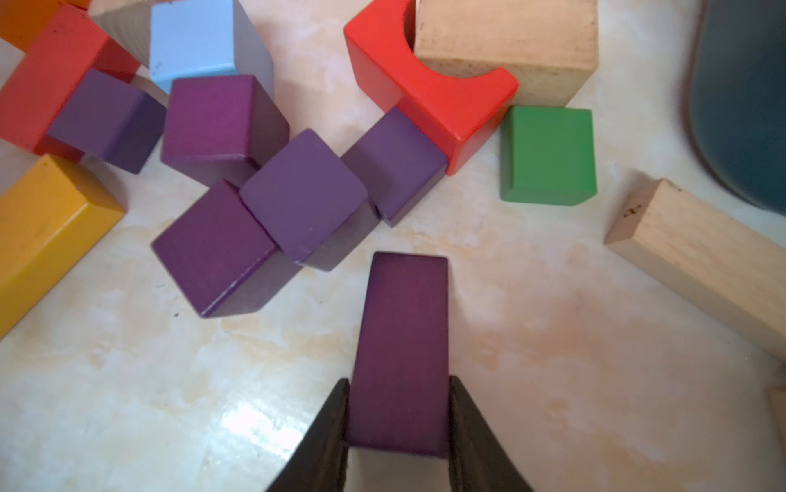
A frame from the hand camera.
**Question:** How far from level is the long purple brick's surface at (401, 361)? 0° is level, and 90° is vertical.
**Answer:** 18 degrees

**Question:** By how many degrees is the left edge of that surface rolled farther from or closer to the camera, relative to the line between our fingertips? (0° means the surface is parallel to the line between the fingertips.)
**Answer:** 1 degree farther from the camera

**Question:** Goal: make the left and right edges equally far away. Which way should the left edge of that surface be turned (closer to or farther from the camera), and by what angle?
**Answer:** 0 degrees

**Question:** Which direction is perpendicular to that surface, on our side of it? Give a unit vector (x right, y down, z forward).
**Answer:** [-0.02, -0.47, -0.88]

